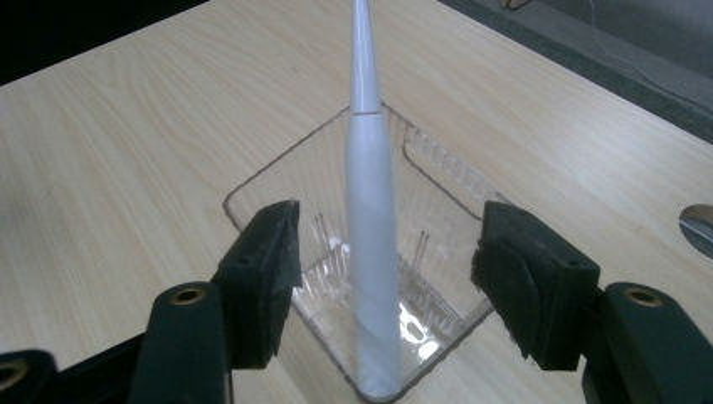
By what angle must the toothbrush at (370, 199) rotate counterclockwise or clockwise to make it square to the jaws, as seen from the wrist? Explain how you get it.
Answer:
Ends: upper (361, 0); lower (380, 398)
Axis, lower to upper (right, down, forward): (-0.05, -0.99, -0.11)
Fingers: (-0.01, -0.31, 0.95)
Result: turn it 3° clockwise
